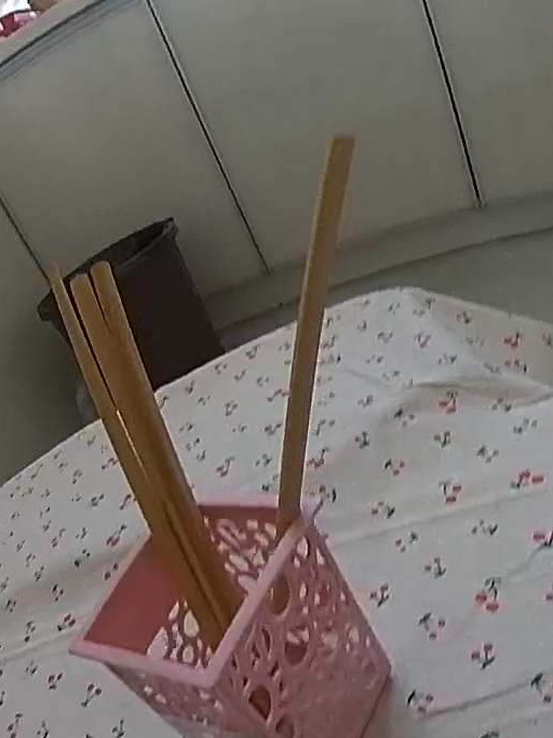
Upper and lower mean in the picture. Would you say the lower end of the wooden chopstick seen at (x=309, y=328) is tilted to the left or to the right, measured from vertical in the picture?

To the left.

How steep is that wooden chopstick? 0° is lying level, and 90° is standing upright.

57°.

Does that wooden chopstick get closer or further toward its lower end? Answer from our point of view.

Further.

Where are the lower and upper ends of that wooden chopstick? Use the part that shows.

(x=287, y=526) and (x=344, y=135)

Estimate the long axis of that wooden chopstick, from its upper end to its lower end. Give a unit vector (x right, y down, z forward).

x=-0.08, y=0.97, z=0.24

